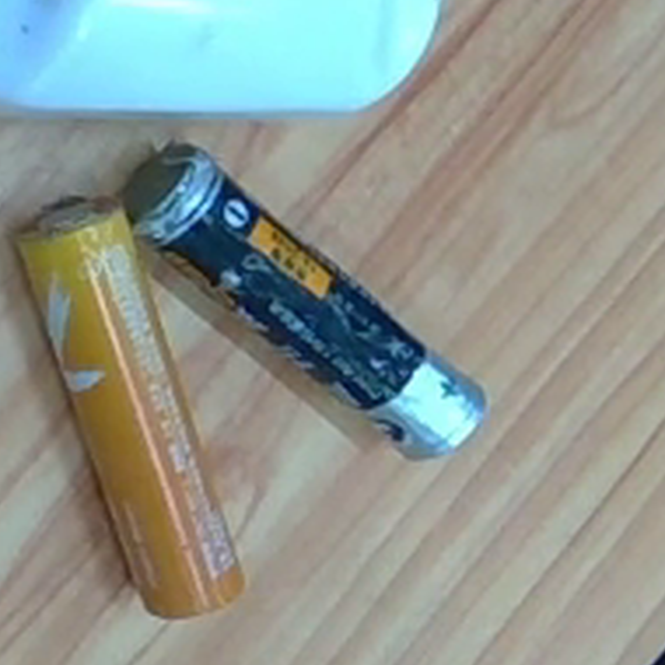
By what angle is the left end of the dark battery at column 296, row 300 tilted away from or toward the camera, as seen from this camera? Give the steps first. Ends: left column 140, row 167; right column 463, row 442
Axis, right to left (right, down, forward): (-0.61, -0.58, -0.54)
Result: 32 degrees toward.
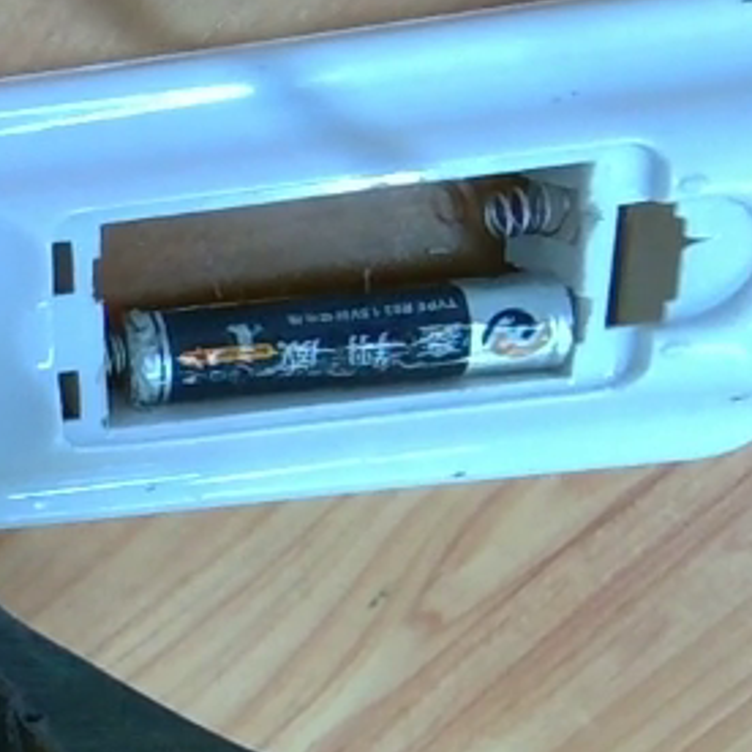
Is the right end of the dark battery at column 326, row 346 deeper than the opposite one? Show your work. Ends: right column 576, row 321; left column 112, row 367
Axis, left to right (right, down, forward): (0.92, -0.10, 0.38)
Result: Yes.
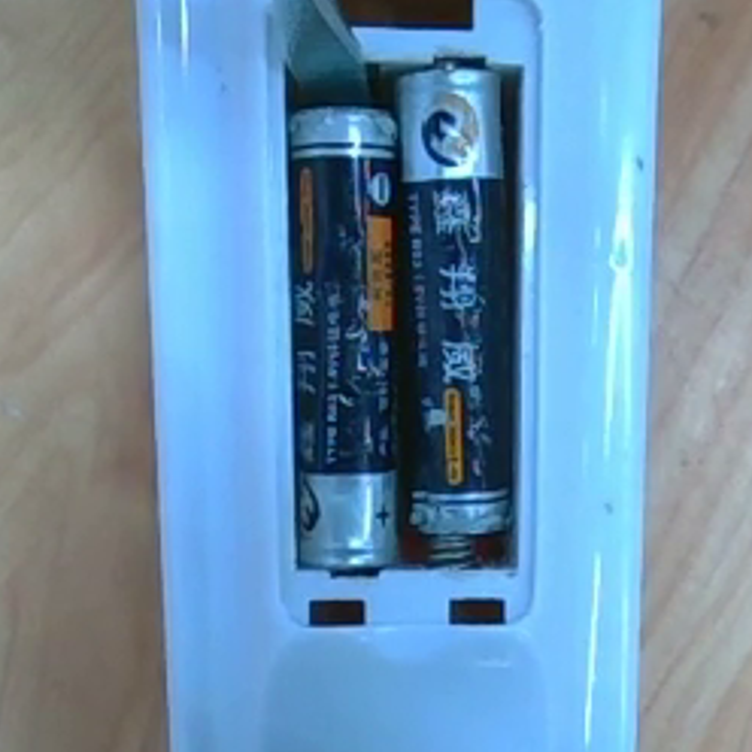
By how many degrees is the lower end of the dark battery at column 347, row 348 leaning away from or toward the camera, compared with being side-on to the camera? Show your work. Ends: lower column 351, row 568; upper column 342, row 107
Axis, upper to lower (right, down, forward): (0.01, 1.00, -0.05)
Result: 4 degrees toward.
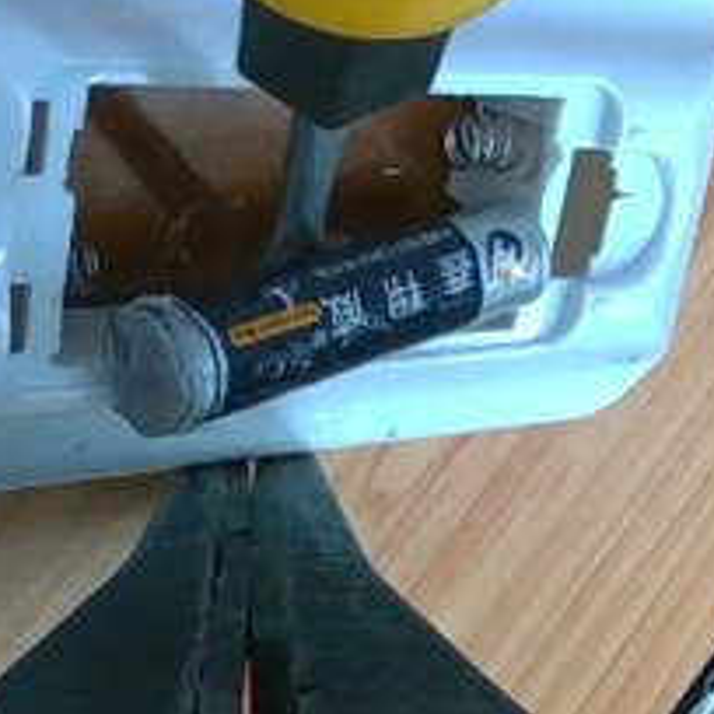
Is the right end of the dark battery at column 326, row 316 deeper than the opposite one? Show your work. Ends: right column 545, row 240; left column 108, row 392
Axis, left to right (right, down, forward): (0.81, -0.30, 0.50)
Result: Yes.
